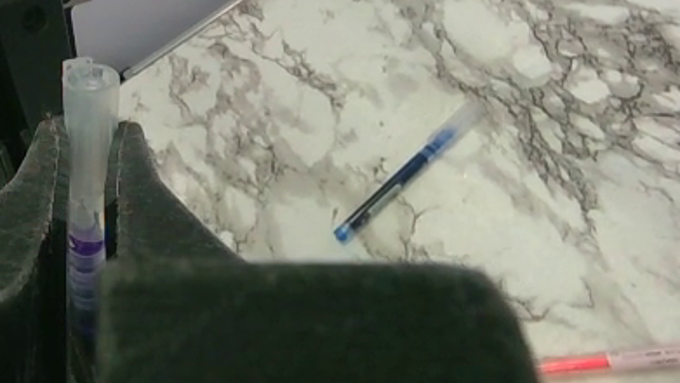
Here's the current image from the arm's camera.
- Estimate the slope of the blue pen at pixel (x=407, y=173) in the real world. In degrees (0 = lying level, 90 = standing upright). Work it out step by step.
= Ends: left (x=337, y=239); right (x=479, y=105)
Axis, right to left (right, down, forward): [-0.70, 0.67, -0.23]
Up: [-0.25, -0.51, -0.83]
Result: 1°
